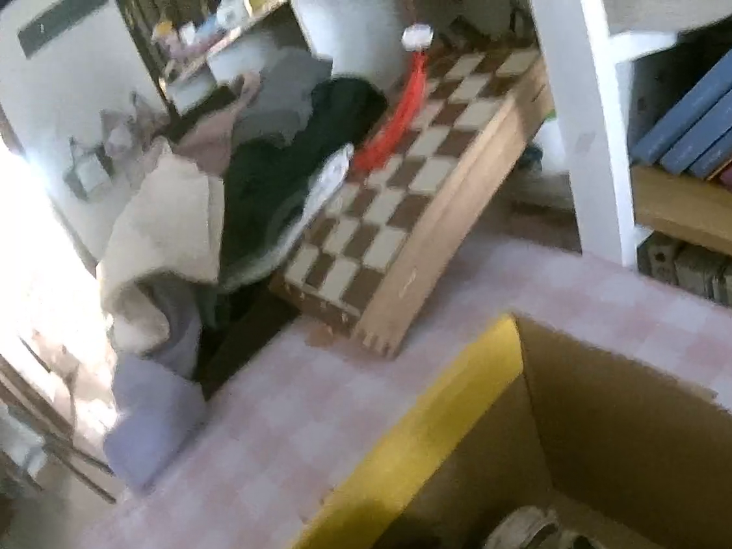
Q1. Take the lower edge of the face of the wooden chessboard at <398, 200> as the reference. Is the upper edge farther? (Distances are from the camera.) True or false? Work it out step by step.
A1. Normal (right, down, forward): (-0.67, -0.46, -0.58)
Result: True

